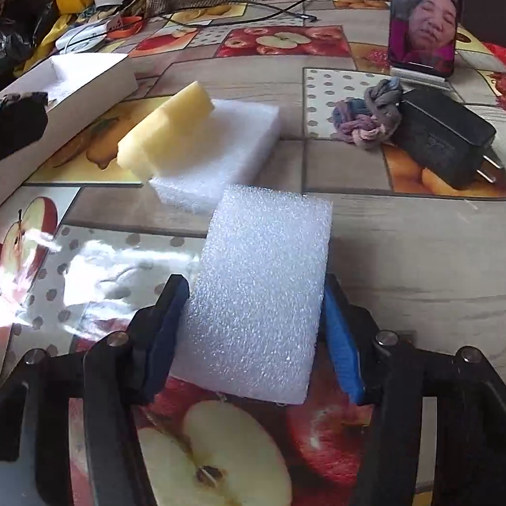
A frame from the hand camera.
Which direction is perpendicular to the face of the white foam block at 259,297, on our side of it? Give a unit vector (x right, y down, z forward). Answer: [-0.06, -0.40, -0.91]
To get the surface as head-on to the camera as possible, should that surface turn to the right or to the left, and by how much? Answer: Turn it 3° right.
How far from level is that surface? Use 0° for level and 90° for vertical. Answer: 8°.
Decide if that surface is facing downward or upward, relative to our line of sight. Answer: Up.
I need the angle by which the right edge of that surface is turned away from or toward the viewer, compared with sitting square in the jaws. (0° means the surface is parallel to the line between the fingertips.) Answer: 4° toward.
